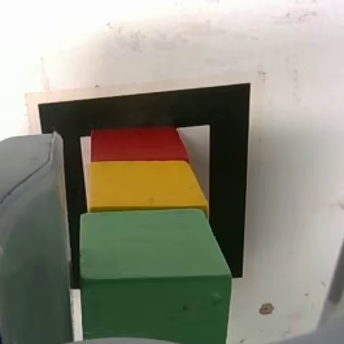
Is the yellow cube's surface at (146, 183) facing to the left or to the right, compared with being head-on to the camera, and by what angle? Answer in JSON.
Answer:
{"direction": "right", "degrees": 1}
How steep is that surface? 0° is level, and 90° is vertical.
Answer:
89°.
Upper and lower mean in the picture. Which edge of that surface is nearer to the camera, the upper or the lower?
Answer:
Lower.
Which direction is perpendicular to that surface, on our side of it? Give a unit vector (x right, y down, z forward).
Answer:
[0.02, -0.91, -0.41]
